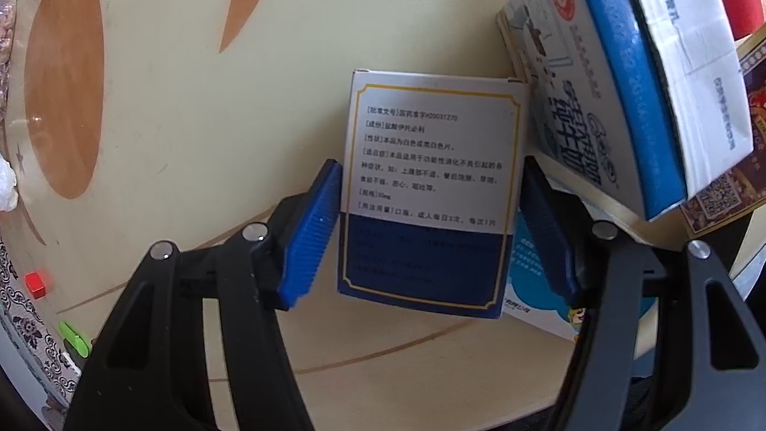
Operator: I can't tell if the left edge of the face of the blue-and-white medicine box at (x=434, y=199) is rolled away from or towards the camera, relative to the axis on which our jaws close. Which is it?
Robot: Away from the camera
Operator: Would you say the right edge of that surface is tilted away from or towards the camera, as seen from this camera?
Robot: Towards the camera
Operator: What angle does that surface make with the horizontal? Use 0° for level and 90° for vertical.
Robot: 13°
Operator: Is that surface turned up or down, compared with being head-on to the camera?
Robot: Down
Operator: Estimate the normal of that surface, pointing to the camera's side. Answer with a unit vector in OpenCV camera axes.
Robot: (-0.32, 0.22, -0.92)
